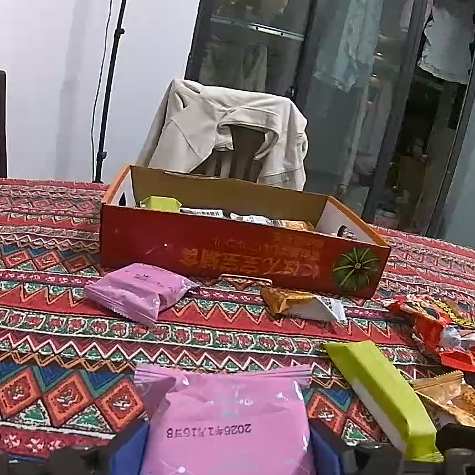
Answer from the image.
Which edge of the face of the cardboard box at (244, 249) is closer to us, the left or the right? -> the left edge
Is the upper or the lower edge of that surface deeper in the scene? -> the lower edge
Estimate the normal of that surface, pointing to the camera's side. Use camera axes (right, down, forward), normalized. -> [0.13, 0.39, -0.91]
